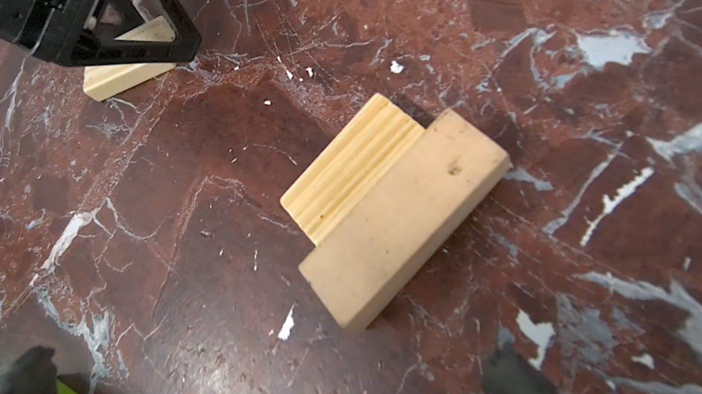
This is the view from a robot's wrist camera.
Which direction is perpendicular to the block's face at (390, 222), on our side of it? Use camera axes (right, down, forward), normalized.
[-0.29, -0.26, -0.92]
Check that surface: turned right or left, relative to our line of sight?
Left.
